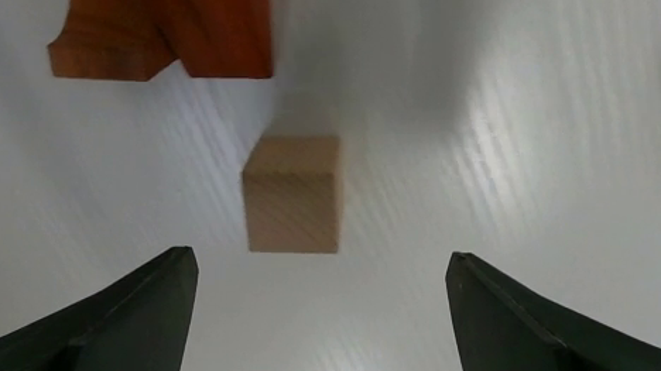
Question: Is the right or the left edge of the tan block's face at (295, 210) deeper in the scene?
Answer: Left.

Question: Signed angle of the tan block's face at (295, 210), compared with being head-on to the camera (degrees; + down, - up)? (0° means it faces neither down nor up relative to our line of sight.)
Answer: 29

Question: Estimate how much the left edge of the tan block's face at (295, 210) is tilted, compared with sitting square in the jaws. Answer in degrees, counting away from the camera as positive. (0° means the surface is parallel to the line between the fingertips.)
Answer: 5

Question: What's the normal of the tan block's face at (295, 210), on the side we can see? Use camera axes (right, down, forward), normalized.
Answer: (-0.08, 0.44, -0.90)

